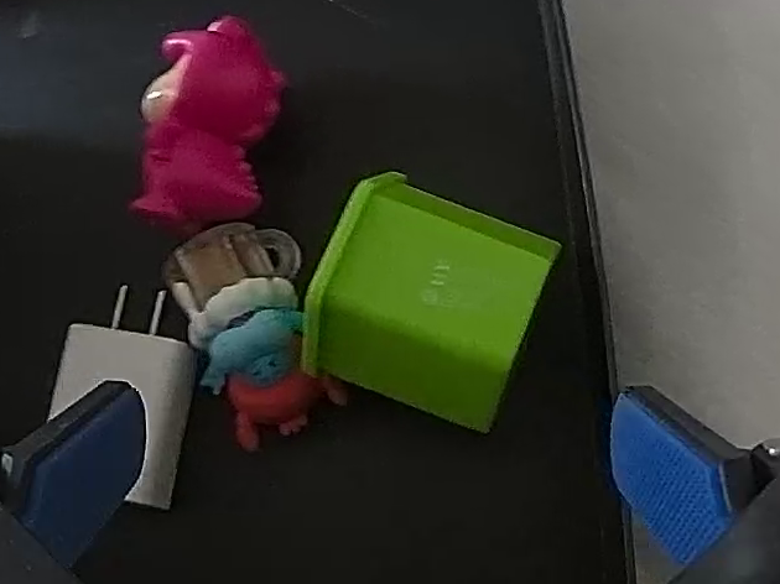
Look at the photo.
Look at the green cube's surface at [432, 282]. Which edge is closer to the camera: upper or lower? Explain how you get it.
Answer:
Normal (right, down, forward): [-0.06, -0.32, -0.95]
Result: The lower edge
